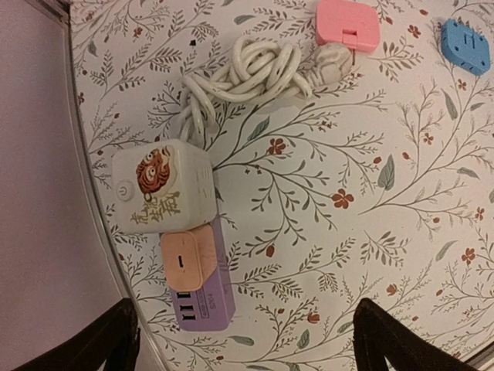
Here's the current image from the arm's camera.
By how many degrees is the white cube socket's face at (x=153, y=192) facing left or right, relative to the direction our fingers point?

Left by 10°

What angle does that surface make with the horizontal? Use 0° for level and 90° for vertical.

1°

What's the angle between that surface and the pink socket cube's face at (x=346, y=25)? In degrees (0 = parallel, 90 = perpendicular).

1°

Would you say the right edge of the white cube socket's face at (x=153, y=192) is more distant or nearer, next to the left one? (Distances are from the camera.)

Nearer

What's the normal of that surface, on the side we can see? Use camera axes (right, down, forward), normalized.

[-0.14, -0.02, -0.99]

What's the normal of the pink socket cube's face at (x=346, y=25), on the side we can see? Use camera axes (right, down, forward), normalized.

[-0.13, -0.01, -0.99]

